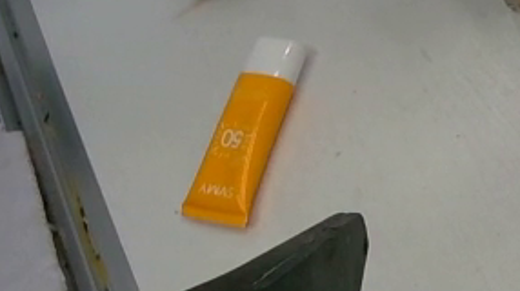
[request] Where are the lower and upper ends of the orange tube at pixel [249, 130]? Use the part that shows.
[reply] [209, 224] and [288, 39]
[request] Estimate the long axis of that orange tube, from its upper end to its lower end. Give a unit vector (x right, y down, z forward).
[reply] (-0.36, 0.91, -0.22)
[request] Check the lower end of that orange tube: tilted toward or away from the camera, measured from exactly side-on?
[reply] Toward the camera
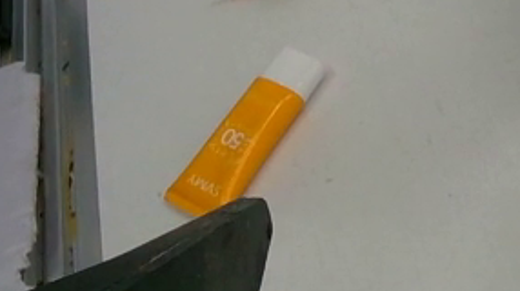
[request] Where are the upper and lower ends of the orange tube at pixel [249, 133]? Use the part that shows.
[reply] [309, 54] and [186, 215]
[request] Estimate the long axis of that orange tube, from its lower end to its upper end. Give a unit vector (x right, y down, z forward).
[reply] (0.57, -0.80, 0.19)
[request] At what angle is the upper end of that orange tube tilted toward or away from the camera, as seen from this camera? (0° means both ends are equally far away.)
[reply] 12 degrees away from the camera
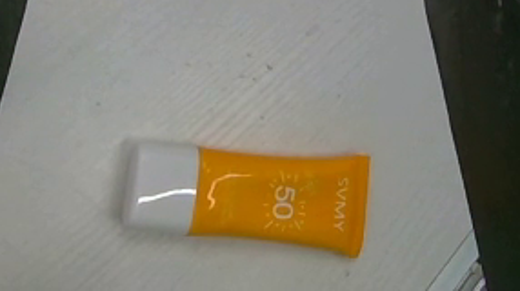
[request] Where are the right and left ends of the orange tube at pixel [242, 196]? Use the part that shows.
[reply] [369, 209] and [117, 184]
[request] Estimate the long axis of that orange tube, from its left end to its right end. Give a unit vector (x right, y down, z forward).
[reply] (0.91, 0.11, 0.40)
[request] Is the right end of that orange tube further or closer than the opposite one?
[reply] Further
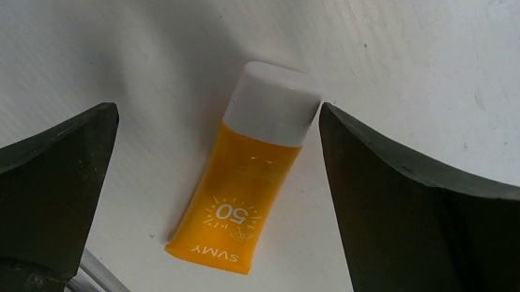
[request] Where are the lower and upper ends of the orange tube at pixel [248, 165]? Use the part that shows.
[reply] [200, 271] and [291, 69]
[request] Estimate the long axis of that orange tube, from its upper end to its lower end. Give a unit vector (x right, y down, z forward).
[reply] (-0.36, 0.77, 0.53)
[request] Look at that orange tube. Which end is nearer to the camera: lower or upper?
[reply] The upper end
